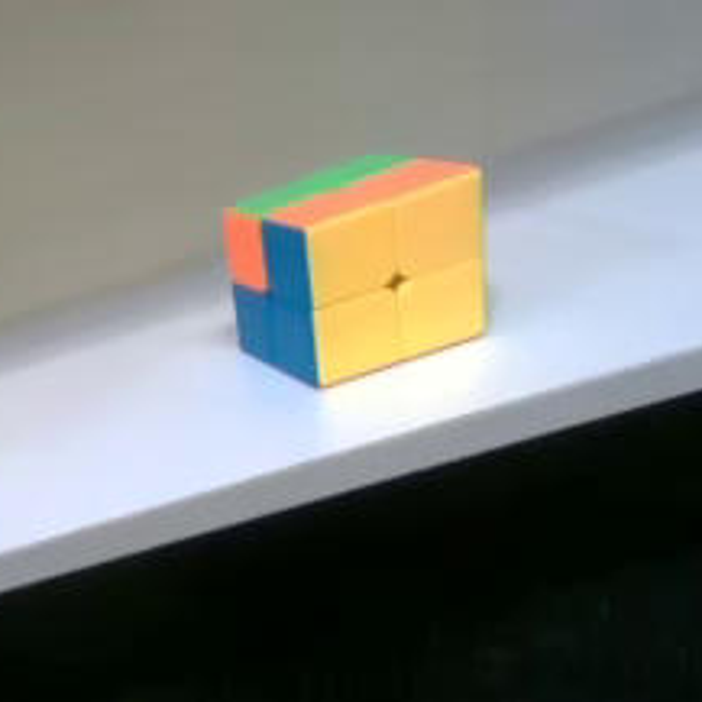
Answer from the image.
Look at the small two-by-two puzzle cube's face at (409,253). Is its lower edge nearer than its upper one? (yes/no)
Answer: No
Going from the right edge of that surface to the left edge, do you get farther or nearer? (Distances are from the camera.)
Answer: Nearer
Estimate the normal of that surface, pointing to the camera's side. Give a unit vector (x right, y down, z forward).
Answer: [0.50, 0.31, -0.81]
